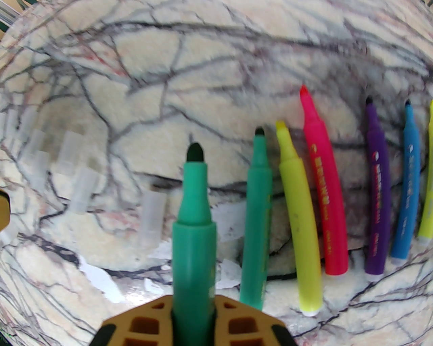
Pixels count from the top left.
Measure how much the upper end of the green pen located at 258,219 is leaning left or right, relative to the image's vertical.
Right by 3 degrees.
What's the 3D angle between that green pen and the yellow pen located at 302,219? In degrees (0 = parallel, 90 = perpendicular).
13 degrees.
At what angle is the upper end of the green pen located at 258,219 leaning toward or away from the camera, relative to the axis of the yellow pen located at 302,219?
0 degrees.
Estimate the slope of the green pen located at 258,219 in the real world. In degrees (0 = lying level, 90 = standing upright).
0 degrees.
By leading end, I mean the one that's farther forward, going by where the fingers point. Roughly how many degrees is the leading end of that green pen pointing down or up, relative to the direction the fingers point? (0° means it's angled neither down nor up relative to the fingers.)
Up by 56 degrees.
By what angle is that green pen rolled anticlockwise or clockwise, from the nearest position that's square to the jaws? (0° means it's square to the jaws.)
Clockwise by 4 degrees.
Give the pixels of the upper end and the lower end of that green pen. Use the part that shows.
259,127 and 249,309
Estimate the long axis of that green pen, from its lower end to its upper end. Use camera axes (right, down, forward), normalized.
(0.03, -0.99, 0.13)
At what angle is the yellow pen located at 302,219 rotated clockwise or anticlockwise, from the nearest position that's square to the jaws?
Anticlockwise by 12 degrees.
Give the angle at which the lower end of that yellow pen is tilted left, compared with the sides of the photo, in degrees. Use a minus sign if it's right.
-9
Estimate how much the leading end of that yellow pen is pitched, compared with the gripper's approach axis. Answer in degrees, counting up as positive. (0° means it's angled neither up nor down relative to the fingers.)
52
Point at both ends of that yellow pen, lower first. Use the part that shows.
310,316 and 279,121
